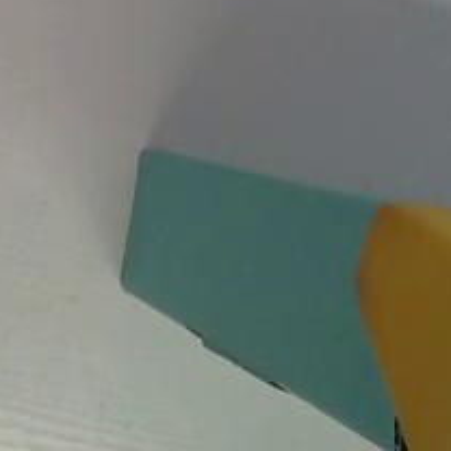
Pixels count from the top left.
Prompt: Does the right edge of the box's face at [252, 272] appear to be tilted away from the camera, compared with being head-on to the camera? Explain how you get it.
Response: Normal (right, down, forward): (-0.82, -0.21, -0.54)
Result: No

